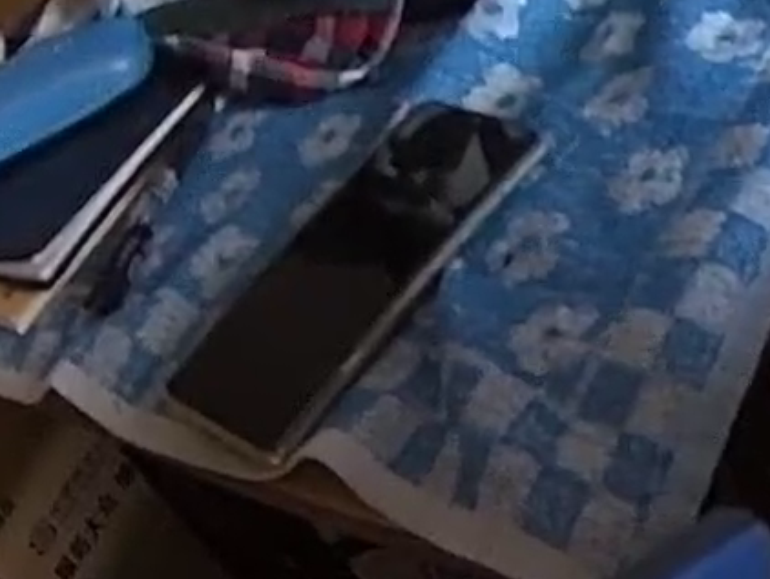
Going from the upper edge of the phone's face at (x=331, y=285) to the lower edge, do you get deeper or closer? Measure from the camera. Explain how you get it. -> Normal (right, down, forward): (-0.41, -0.70, -0.59)
Result: Closer
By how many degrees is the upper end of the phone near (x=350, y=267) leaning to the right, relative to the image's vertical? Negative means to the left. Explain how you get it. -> Ends: upper (x=502, y=93); lower (x=210, y=448)
Result: 39
